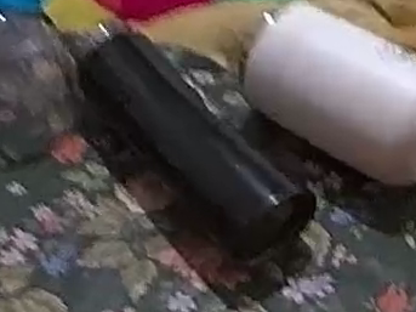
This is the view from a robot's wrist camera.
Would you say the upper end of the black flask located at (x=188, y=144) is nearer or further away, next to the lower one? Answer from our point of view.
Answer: further away
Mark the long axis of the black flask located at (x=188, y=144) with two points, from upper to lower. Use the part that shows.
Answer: (x=93, y=41) and (x=287, y=244)
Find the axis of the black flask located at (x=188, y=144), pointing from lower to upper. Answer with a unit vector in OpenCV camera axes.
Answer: [-0.57, -0.61, 0.55]
